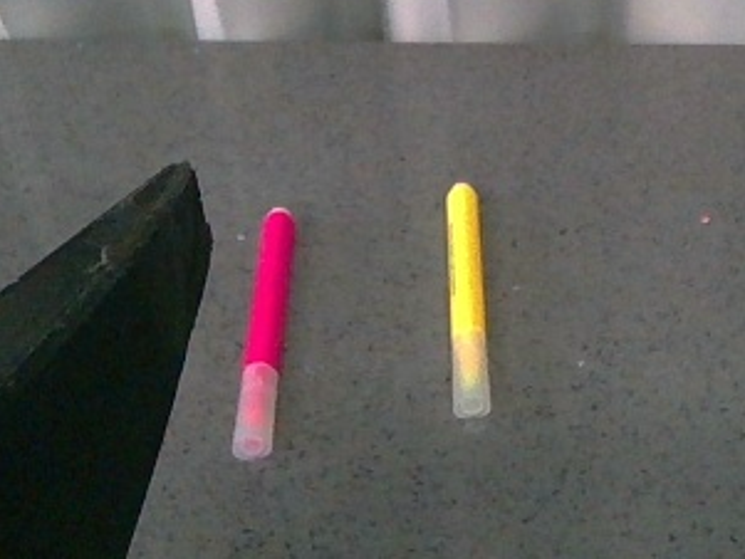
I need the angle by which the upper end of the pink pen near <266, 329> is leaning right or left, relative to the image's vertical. Right by 7°.
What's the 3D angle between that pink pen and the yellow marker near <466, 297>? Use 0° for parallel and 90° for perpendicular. 2°.
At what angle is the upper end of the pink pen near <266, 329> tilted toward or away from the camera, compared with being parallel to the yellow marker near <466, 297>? Toward by 1°.
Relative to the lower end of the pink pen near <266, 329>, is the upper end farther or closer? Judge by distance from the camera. Farther.
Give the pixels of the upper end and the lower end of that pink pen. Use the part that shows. <280, 208> and <251, 459>
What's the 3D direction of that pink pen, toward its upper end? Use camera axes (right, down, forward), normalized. [-0.01, -0.75, 0.67]
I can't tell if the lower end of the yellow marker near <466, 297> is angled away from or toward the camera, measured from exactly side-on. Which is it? Toward.
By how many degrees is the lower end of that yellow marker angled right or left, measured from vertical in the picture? Right by 3°.
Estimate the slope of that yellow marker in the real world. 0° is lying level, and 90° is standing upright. 2°.
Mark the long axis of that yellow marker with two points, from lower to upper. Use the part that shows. <473, 417> and <461, 183>
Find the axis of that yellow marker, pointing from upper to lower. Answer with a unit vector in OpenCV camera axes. [-0.03, 0.74, -0.68]
